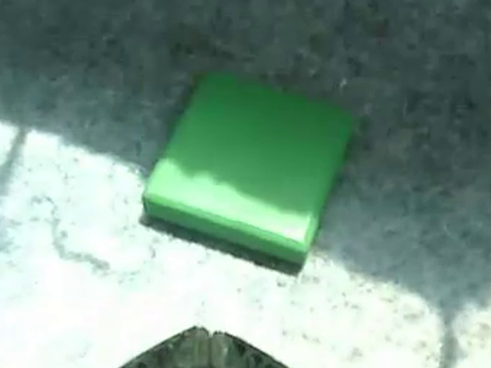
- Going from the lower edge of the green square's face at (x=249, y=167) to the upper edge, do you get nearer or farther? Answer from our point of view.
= farther
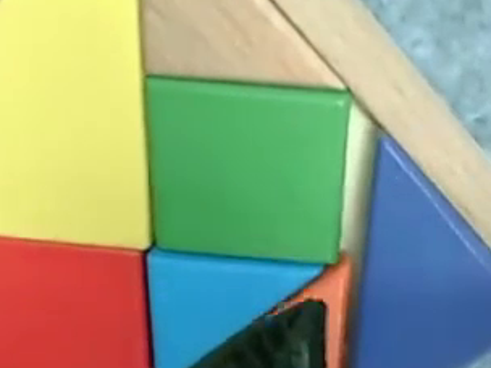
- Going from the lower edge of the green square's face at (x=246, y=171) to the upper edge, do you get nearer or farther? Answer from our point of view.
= nearer
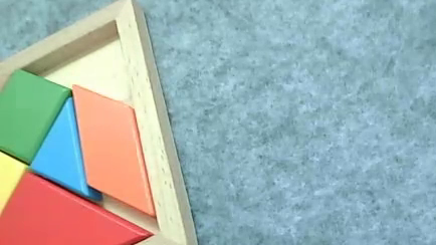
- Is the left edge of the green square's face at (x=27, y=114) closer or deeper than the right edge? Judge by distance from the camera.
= deeper
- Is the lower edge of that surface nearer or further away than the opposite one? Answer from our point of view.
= nearer
